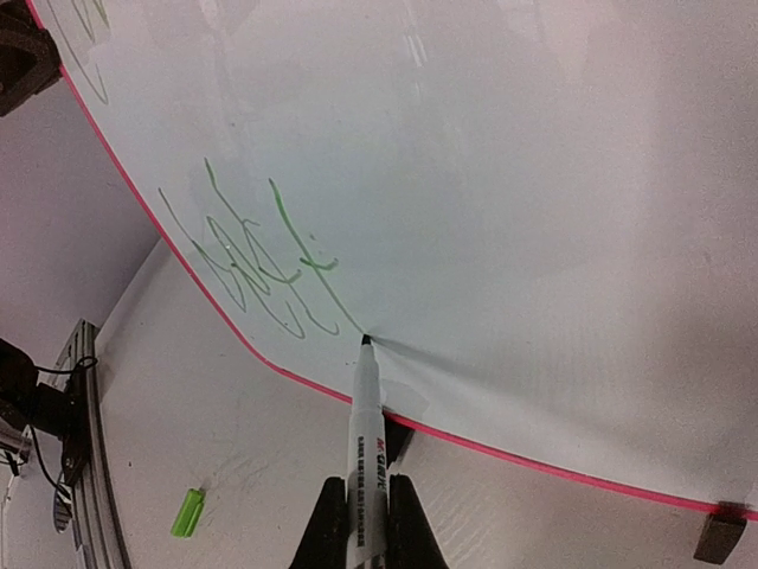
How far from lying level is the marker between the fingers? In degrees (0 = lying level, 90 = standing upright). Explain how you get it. Ends: lower (365, 568); upper (367, 336)
Axis, upper to lower (right, down, forward): [0.02, 0.44, -0.90]
Up: [-0.53, -0.49, -0.69]
Result: 23 degrees
